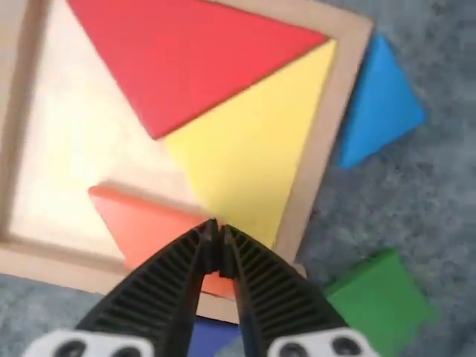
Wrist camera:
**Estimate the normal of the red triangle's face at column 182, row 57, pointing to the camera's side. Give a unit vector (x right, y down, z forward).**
x=0.02, y=0.16, z=-0.99

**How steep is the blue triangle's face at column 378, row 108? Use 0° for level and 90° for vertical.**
2 deg

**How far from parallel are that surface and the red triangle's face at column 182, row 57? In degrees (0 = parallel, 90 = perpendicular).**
1 deg

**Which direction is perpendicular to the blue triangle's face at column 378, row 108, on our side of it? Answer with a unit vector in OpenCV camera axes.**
x=0.01, y=0.18, z=-0.98

